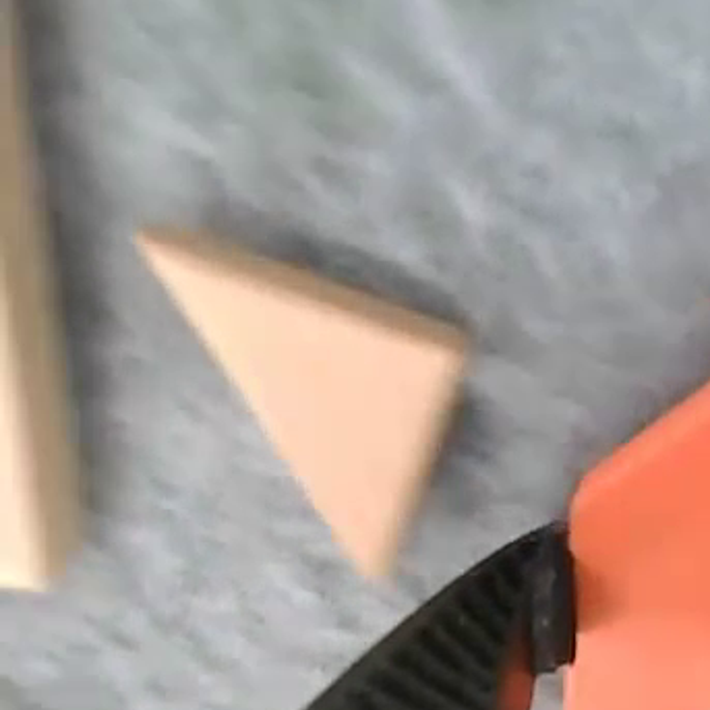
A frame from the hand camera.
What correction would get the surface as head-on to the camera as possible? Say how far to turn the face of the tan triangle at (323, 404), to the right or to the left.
turn it 21 deg right
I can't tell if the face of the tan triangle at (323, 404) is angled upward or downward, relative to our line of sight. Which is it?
down
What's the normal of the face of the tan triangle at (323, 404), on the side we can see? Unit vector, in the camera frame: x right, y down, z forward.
x=-0.29, y=0.41, z=-0.86
